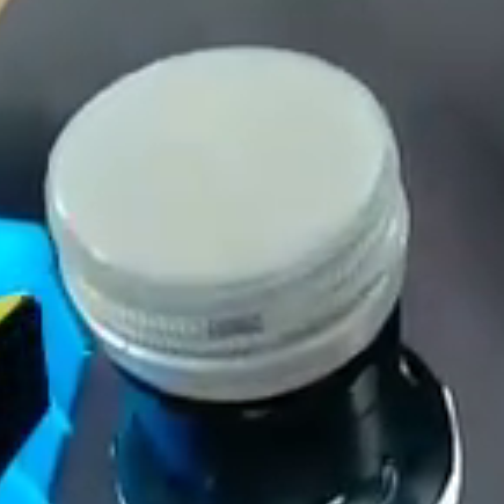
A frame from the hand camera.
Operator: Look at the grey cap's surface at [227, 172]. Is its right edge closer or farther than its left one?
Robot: Closer
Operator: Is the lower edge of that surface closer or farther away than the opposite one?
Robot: Closer
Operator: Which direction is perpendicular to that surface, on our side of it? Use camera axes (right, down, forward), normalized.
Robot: (-0.15, -0.59, -0.79)
